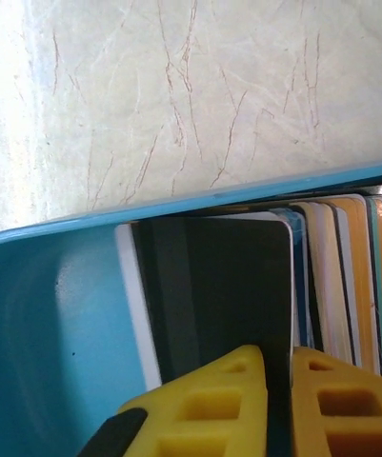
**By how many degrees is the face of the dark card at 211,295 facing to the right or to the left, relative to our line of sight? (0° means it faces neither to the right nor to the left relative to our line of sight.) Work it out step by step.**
Normal (right, down, forward): [-0.62, 0.17, -0.76]
Result: 38° left.

